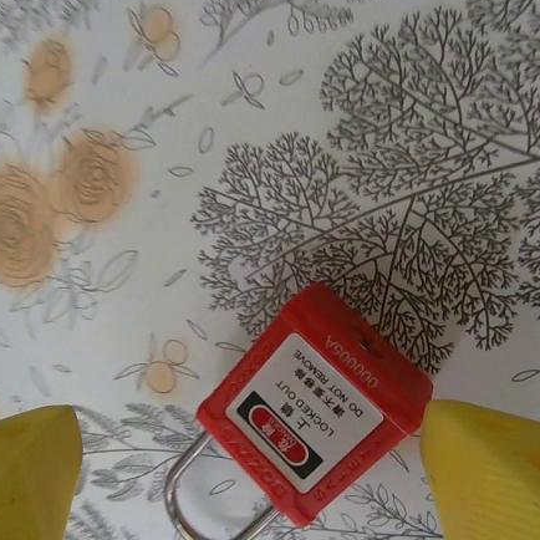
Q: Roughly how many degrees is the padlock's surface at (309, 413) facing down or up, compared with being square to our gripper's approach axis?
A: Up by 18 degrees.
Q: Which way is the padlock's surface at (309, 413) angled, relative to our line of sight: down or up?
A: Down.
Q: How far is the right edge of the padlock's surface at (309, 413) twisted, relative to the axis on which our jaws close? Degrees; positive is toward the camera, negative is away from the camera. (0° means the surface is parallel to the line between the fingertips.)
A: 25
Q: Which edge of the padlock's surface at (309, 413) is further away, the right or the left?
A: Left.
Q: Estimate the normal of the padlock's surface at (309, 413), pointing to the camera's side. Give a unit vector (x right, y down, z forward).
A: (-0.38, 0.17, -0.91)
